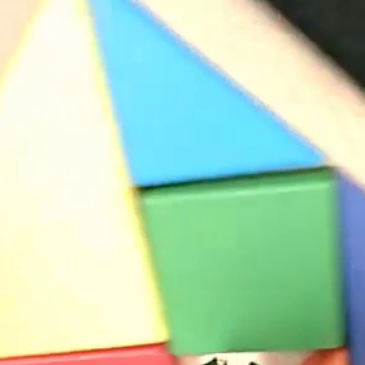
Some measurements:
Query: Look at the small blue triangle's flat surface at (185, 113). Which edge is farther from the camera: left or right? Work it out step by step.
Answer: Normal (right, down, forward): [-0.18, 0.31, -0.93]
Result: left
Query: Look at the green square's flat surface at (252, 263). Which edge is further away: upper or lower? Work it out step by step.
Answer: Normal (right, down, forward): [-0.19, 0.30, -0.93]
Result: lower
